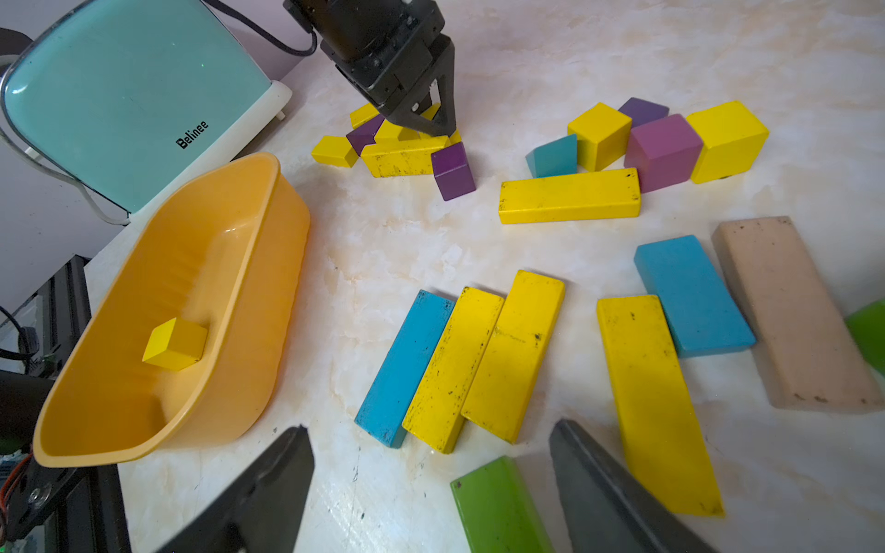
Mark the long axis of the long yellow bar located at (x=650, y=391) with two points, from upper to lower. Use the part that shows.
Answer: (x=624, y=295) and (x=682, y=513)
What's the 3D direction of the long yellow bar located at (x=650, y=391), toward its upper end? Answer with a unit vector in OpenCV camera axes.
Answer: (0.06, -0.86, 0.51)
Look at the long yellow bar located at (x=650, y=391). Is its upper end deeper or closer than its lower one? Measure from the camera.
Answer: Deeper
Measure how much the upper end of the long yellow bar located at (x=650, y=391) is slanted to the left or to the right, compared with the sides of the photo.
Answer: 15° left
